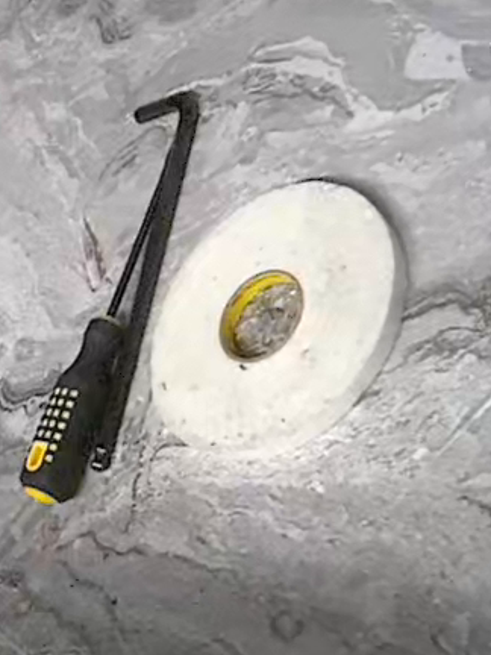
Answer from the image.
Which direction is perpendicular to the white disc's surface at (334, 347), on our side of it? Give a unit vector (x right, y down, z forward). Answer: x=-0.57, y=-0.41, z=-0.71
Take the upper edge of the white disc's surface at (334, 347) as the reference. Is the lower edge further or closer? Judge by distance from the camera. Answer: closer
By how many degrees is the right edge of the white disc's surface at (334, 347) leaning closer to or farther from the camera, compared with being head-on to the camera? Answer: 34° closer to the camera
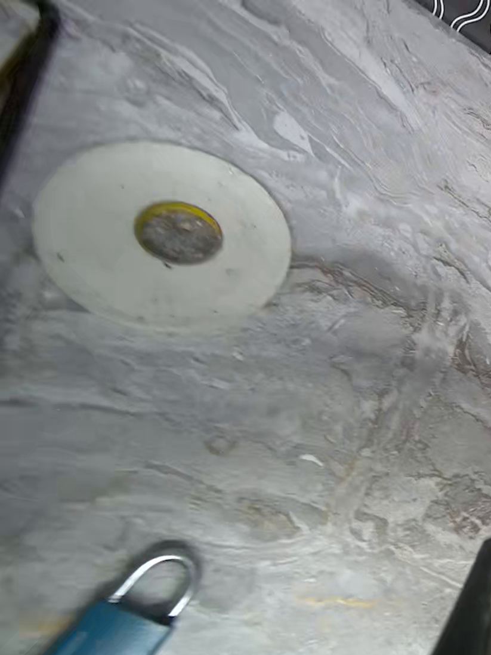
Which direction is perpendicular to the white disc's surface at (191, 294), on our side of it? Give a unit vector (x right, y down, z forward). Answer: x=0.06, y=-0.30, z=-0.95
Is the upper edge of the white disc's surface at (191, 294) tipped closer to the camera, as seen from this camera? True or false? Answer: false
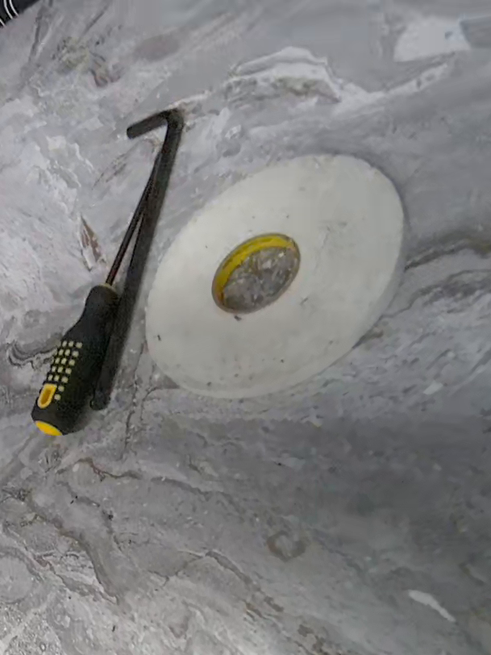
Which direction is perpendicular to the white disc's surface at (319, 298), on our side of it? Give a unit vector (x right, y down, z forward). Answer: x=-0.39, y=-0.48, z=-0.79
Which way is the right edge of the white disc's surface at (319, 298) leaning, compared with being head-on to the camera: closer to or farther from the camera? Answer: closer to the camera
